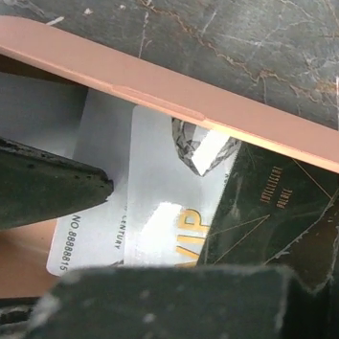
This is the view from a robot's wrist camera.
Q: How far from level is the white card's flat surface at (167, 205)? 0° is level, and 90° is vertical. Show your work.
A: Normal (right, down, forward): x=-0.37, y=0.32, z=-0.87
Up: x=-0.40, y=0.34, z=-0.85
Result: 3°
